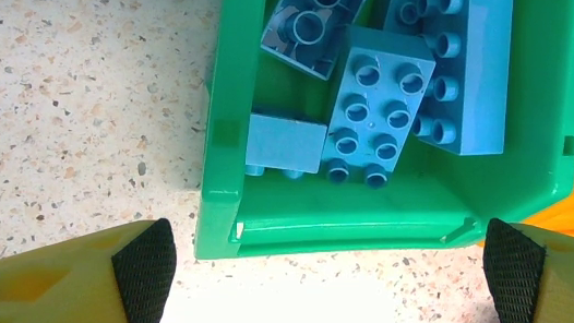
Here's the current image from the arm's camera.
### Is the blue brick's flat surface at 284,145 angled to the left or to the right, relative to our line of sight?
right

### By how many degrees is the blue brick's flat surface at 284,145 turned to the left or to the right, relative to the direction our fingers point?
21 degrees right

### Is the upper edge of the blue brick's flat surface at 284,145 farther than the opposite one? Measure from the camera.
no

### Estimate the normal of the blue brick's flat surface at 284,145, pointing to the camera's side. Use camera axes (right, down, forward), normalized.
x=0.24, y=0.26, z=-0.94

